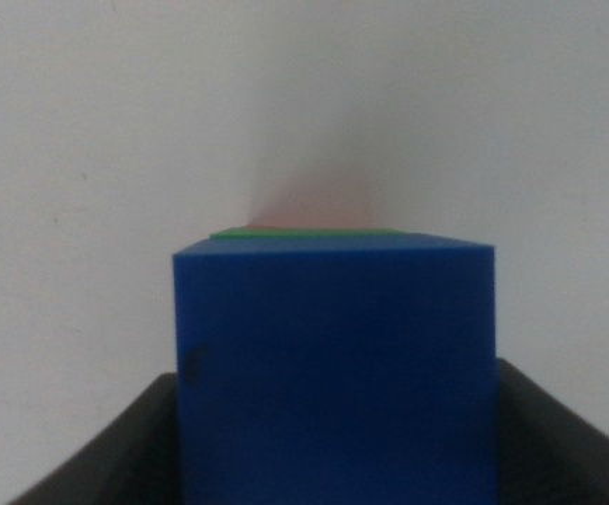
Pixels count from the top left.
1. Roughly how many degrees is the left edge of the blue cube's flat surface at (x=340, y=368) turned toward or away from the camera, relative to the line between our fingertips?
3 degrees toward
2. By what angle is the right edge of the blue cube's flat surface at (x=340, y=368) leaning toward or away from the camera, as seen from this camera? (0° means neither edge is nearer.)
4 degrees away
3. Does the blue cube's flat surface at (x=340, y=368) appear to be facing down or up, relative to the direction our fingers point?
Up
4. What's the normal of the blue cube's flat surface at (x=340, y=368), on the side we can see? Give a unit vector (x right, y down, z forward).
[0.01, -0.03, -1.00]
